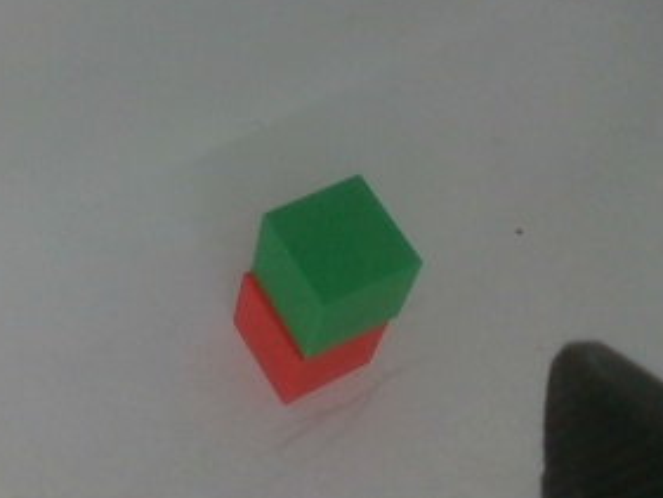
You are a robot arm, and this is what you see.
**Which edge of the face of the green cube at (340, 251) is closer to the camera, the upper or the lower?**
Lower

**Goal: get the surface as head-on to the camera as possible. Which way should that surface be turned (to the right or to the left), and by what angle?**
Turn it left by 10 deg

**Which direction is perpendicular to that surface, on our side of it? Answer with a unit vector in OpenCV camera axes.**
x=0.16, y=-0.38, z=-0.91

